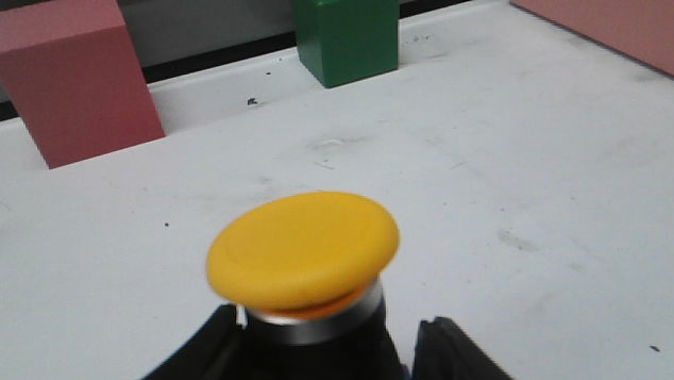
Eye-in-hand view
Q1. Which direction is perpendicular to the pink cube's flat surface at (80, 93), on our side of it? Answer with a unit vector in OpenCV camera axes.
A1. [0.39, 0.53, -0.75]

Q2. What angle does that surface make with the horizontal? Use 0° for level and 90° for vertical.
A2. 90 degrees.

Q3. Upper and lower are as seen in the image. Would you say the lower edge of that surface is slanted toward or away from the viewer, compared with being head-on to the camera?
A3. Away.

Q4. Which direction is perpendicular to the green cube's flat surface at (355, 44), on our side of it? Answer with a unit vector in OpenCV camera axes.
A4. [0.35, 0.57, -0.75]

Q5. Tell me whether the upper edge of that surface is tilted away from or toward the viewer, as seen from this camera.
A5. Toward.

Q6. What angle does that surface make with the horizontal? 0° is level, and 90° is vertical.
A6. 89 degrees.

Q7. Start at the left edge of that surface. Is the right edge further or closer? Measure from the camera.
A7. Further.

